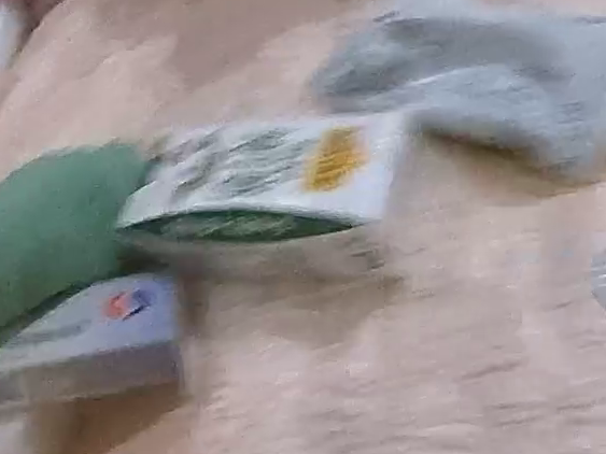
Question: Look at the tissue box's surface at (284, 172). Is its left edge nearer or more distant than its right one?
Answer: more distant

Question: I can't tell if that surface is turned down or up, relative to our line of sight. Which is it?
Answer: up

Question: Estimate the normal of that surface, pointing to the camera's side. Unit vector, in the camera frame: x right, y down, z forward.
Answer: x=-0.40, y=-0.57, z=-0.72

